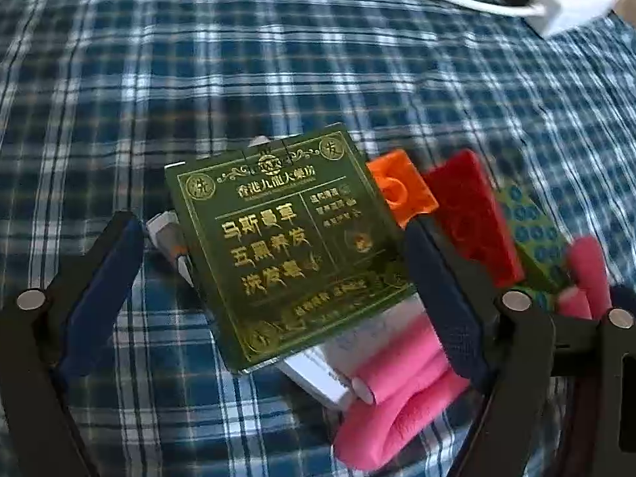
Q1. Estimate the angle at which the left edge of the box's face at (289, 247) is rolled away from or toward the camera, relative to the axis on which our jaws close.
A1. 6° toward

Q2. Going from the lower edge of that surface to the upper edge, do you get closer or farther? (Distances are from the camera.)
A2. farther

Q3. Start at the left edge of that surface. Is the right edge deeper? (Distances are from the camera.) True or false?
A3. true

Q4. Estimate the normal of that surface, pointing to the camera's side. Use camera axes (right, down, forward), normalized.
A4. (0.22, -0.32, -0.92)

